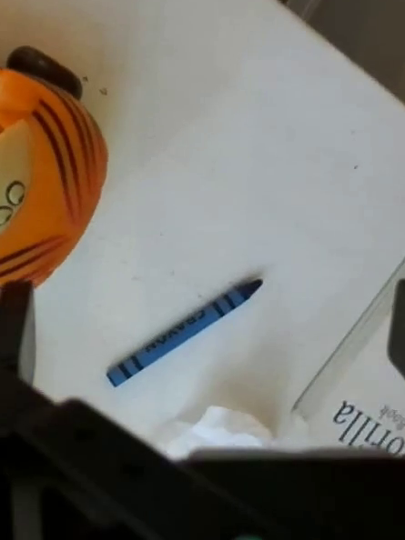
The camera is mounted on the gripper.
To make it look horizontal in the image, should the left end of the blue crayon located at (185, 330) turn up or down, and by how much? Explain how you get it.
Ends: left (109, 380); right (261, 280)
Result: turn it 33° up
